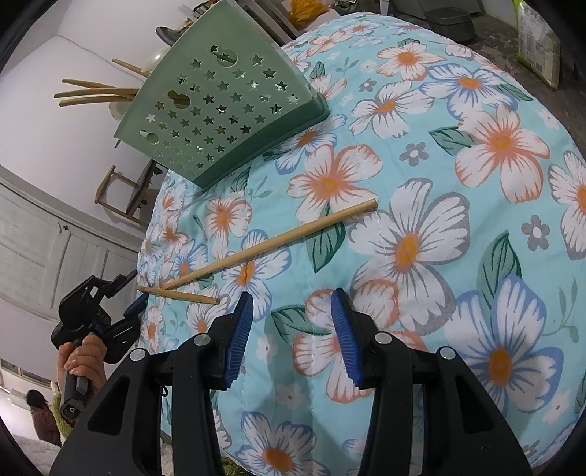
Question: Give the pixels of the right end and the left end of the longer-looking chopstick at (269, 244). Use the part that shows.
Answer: (376, 201) and (163, 288)

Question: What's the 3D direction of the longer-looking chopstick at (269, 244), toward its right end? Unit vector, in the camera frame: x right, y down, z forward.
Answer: (0.82, -0.33, -0.46)

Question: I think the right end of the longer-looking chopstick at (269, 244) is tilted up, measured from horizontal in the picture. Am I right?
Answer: Yes

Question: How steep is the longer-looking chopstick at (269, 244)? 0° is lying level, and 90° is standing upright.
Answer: 1 degree

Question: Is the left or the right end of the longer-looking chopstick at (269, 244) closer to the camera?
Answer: The right end

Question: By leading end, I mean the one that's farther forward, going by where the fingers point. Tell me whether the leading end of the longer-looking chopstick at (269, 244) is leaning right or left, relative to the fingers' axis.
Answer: Left

